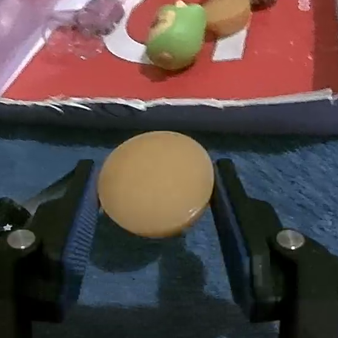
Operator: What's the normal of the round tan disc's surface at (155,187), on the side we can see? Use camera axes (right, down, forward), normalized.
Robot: x=-0.15, y=-0.47, z=-0.87
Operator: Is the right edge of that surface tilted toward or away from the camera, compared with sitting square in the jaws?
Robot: toward the camera
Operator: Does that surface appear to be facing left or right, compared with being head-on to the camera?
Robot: left
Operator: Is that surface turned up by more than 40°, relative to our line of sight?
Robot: no
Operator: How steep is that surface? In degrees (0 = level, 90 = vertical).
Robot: 10°
